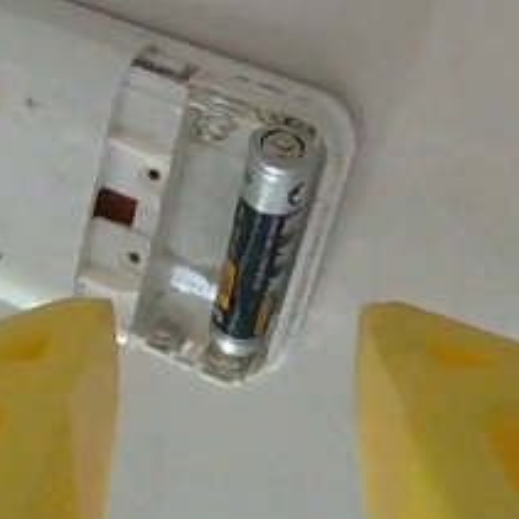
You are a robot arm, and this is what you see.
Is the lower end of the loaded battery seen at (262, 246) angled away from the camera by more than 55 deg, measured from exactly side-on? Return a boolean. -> false
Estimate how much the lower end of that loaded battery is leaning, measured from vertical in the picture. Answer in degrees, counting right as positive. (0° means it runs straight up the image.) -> -15
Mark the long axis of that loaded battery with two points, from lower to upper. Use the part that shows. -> (226, 378) and (296, 121)
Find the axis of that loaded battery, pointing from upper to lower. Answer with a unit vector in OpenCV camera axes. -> x=-0.20, y=0.71, z=0.67
